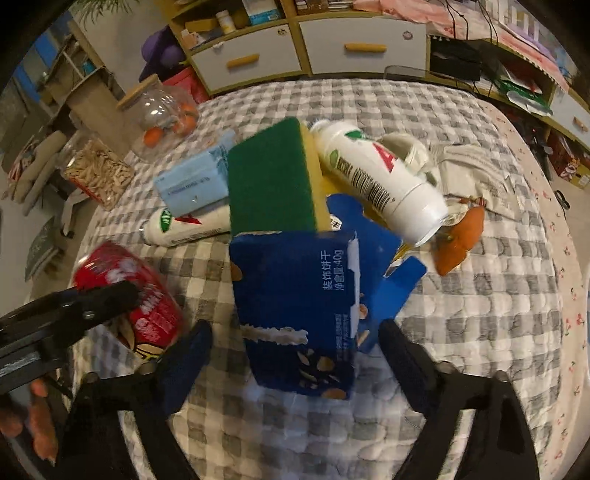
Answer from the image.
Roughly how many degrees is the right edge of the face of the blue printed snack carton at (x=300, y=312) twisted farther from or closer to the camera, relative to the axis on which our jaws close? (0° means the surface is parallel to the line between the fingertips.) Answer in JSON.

{"direction": "closer", "degrees": 19}

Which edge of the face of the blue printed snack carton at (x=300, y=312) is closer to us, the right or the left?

Right

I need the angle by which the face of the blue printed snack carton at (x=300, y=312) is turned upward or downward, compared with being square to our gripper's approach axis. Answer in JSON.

{"direction": "down", "degrees": 2}

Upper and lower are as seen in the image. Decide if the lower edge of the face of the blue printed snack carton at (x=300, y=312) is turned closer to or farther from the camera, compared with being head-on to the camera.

Farther

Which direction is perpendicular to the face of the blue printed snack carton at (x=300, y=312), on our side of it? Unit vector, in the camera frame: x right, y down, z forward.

(-0.33, 0.19, -0.92)

